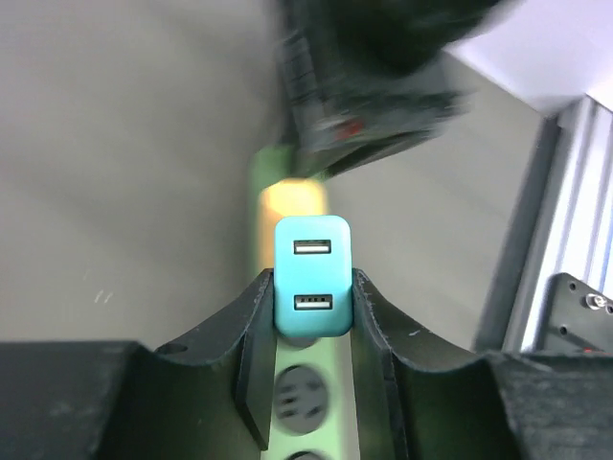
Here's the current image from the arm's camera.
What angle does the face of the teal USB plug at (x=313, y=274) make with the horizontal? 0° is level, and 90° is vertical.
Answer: 17°
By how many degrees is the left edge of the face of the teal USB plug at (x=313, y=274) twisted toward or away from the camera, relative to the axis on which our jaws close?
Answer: 2° toward
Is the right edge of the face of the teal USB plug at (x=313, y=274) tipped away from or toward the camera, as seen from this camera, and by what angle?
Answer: 2° away
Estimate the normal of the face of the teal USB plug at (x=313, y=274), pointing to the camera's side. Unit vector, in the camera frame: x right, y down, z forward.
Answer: (0.01, -0.14, -0.99)
